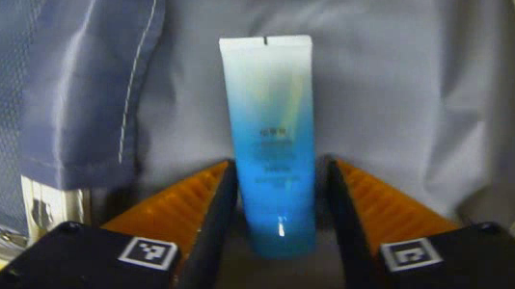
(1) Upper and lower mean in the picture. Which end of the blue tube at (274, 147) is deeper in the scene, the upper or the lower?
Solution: Lower.
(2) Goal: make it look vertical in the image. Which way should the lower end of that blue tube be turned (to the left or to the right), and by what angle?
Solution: Turn it 7 degrees left.
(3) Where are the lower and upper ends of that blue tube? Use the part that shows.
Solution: (290, 257) and (262, 36)
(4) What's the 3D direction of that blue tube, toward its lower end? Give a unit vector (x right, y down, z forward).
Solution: (0.11, 0.92, 0.37)
